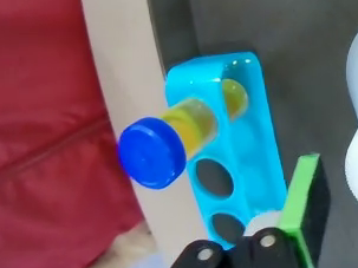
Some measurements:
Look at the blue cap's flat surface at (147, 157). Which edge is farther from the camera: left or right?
Left
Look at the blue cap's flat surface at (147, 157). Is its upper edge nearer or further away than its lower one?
Nearer
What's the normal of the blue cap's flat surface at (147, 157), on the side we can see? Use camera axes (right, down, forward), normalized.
x=-0.36, y=0.31, z=-0.88
